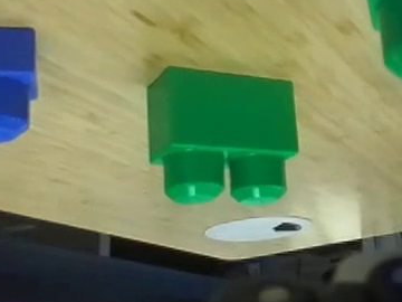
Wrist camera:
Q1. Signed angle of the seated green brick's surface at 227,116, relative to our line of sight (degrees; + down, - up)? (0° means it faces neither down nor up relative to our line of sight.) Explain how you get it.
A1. Normal (right, down, forward): (0.33, -0.25, -0.91)
Result: -18

